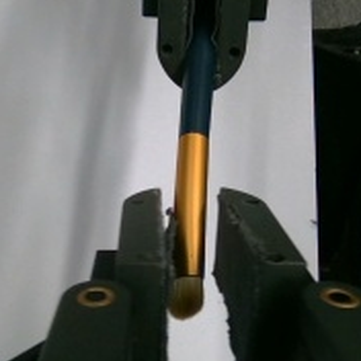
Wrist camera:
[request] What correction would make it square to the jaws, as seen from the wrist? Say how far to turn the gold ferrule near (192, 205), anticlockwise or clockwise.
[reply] turn it 4 degrees anticlockwise
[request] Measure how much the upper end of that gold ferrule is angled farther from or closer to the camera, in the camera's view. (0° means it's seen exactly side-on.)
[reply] 5 degrees farther
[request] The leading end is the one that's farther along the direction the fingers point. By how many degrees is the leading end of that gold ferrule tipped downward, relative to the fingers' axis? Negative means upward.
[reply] -67
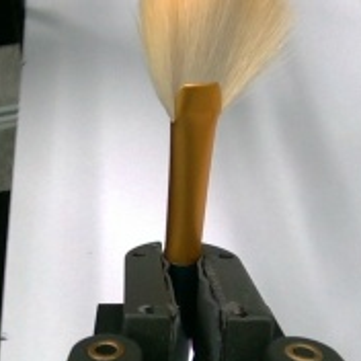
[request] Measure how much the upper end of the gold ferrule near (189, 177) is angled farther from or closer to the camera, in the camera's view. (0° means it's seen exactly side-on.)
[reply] 27 degrees closer
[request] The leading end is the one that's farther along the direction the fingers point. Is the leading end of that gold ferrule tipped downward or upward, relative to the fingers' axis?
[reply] down
